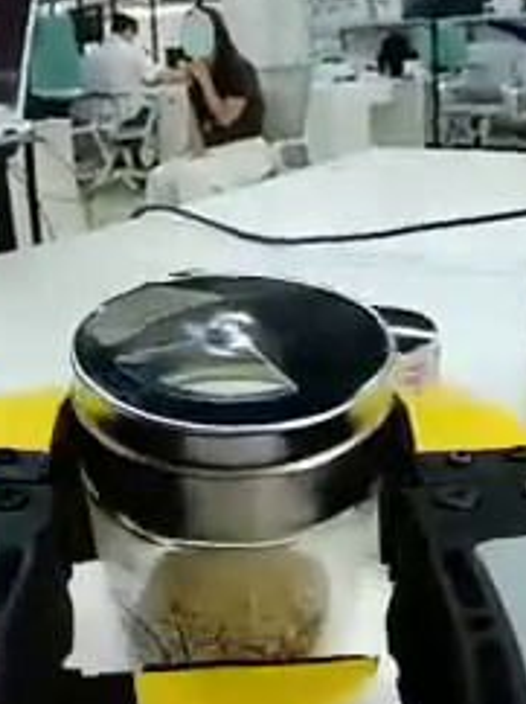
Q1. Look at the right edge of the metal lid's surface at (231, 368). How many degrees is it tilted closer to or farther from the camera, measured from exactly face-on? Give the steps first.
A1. Normal (right, down, forward): [0.00, -0.81, -0.59]
Result: 2 deg closer

